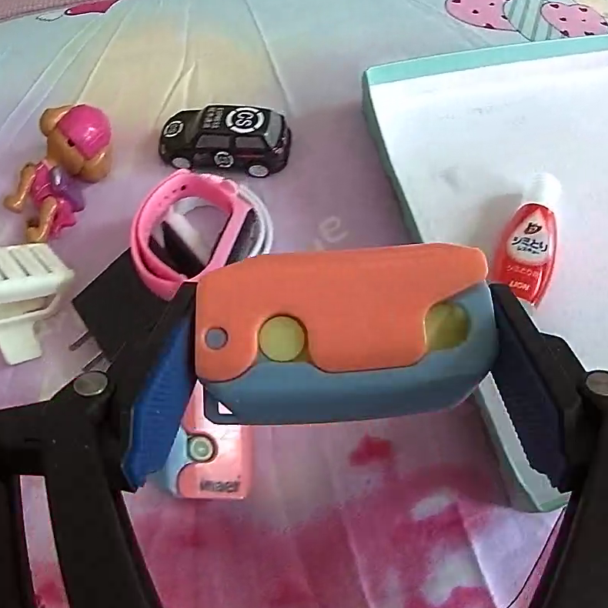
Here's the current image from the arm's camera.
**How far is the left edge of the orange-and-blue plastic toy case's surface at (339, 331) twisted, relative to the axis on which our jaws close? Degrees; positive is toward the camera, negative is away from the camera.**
3

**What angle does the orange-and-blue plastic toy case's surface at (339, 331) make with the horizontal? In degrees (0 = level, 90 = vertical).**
12 degrees

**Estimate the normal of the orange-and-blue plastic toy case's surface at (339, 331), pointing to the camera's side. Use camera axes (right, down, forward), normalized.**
[0.00, -0.16, -0.99]

